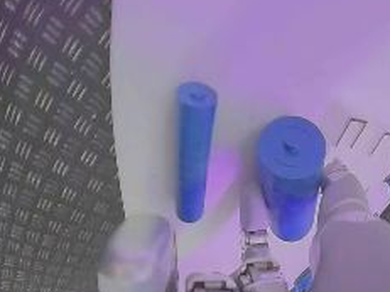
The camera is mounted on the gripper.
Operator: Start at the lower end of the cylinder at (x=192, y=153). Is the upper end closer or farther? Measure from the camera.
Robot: closer
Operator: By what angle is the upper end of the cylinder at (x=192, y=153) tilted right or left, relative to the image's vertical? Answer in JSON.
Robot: {"direction": "right", "degrees": 5}
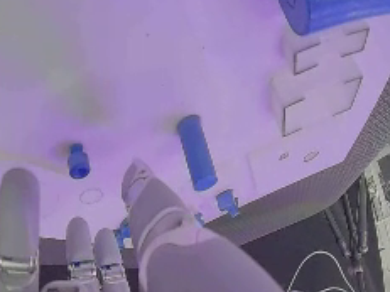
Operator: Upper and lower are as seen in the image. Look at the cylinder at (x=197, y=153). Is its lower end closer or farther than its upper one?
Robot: closer
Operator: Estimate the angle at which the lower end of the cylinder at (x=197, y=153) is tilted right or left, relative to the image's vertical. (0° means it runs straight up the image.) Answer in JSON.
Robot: {"direction": "right", "degrees": 18}
